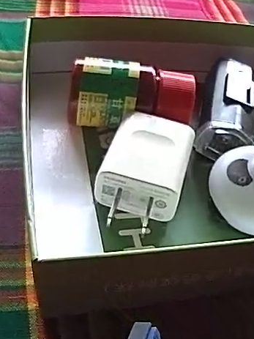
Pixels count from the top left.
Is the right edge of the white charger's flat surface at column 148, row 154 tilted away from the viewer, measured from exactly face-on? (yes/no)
yes
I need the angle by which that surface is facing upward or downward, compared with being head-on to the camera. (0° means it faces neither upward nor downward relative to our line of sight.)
45° upward
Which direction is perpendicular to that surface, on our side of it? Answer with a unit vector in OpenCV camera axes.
(0.12, -0.67, -0.73)
